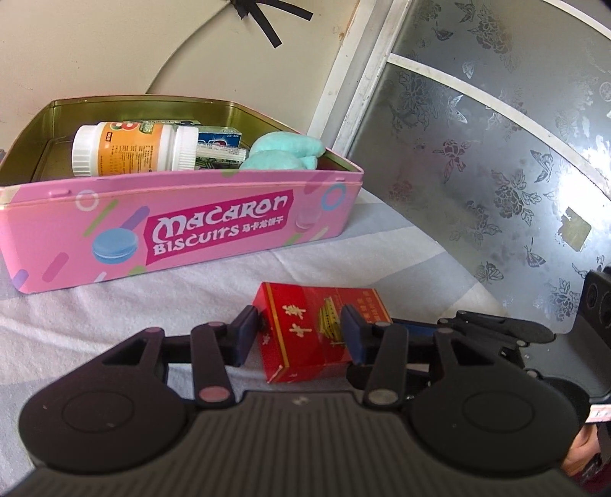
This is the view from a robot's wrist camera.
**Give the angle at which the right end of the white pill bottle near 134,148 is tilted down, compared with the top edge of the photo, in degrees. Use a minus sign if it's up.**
-2

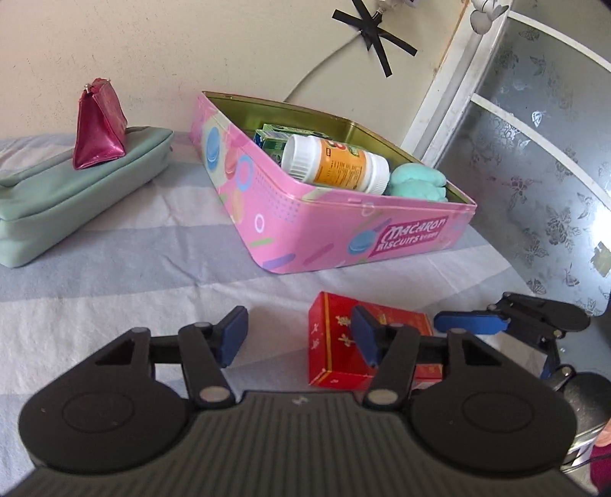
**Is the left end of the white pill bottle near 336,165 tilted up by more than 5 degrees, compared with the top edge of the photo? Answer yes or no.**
yes

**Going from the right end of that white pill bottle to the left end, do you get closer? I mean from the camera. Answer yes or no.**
yes

